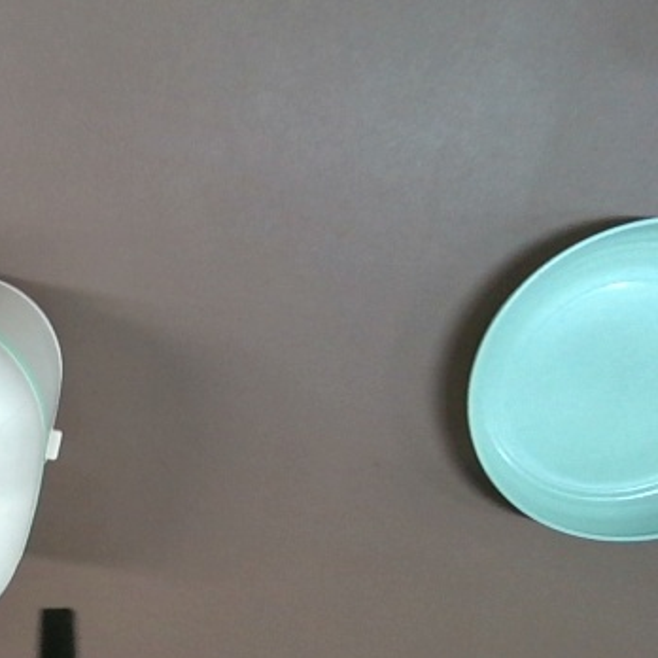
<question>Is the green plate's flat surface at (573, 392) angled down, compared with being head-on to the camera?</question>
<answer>yes</answer>
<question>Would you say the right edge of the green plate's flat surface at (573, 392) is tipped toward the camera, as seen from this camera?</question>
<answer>no</answer>
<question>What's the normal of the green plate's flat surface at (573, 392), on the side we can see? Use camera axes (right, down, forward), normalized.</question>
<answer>[0.27, 0.21, -0.94]</answer>
